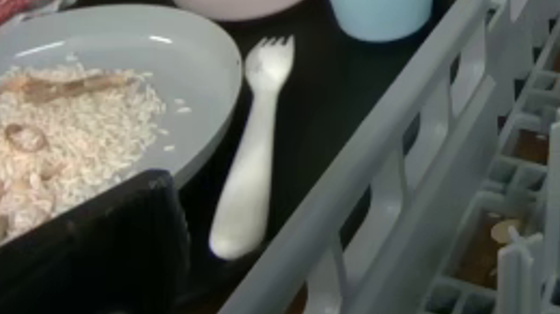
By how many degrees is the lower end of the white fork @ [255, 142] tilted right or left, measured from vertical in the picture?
10° left.
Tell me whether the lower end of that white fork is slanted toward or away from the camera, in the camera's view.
Toward the camera.
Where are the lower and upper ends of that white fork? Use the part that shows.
[235, 259] and [274, 34]
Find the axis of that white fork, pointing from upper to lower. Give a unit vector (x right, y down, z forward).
[-0.06, 0.71, -0.70]
